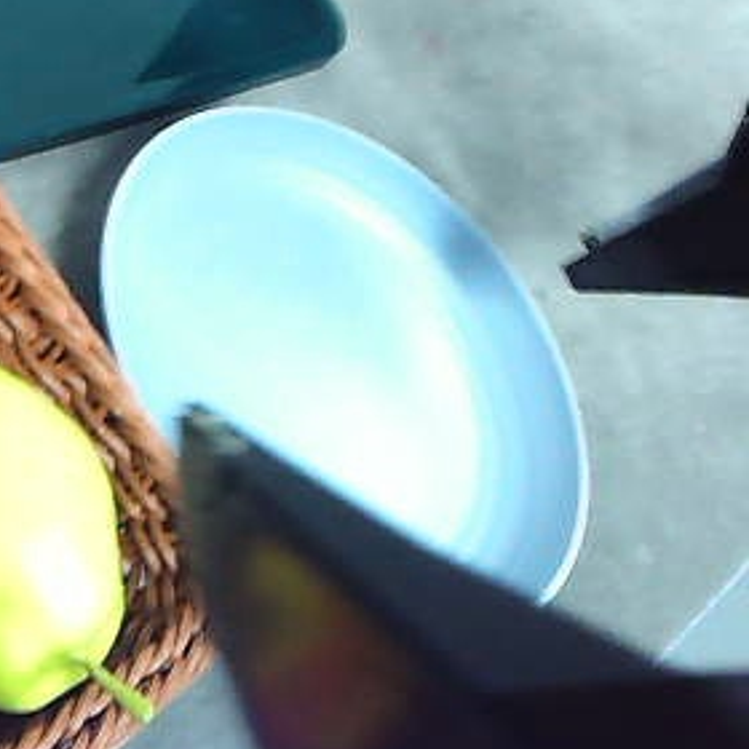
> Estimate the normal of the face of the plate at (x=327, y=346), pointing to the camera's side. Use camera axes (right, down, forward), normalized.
(0.65, -0.38, -0.66)
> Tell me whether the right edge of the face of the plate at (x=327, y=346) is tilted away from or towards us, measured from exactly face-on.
Away
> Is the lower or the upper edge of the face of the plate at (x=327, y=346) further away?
Upper
